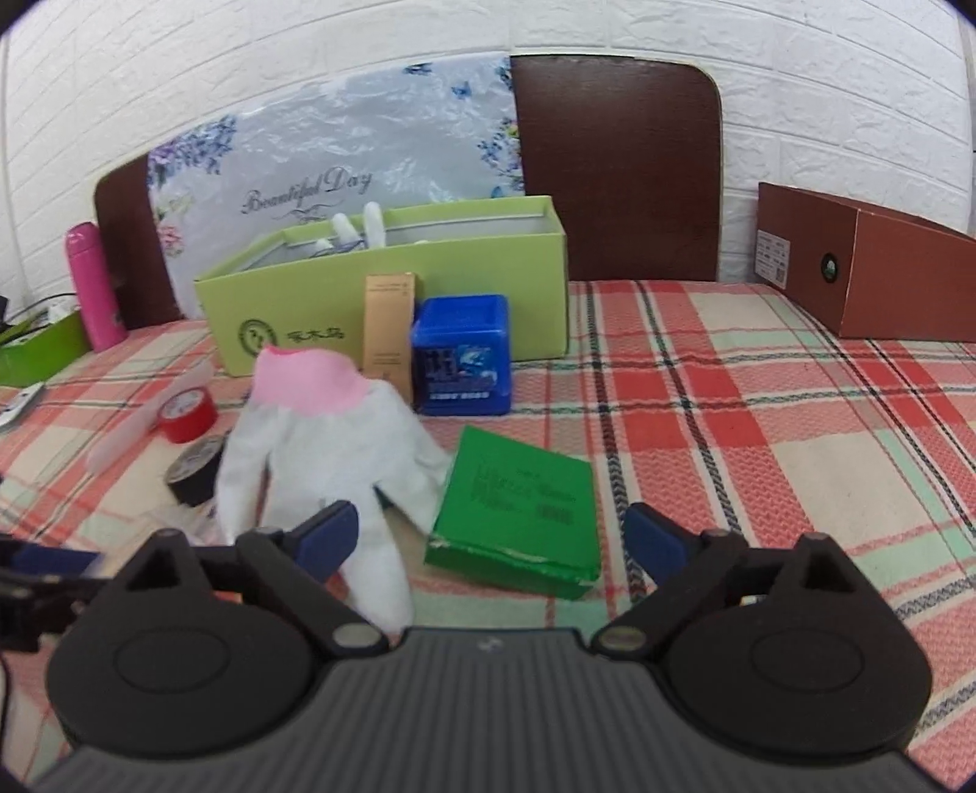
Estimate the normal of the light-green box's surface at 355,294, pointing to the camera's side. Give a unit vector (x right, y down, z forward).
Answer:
x=-0.07, y=0.58, z=-0.81
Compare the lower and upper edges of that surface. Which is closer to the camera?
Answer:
upper
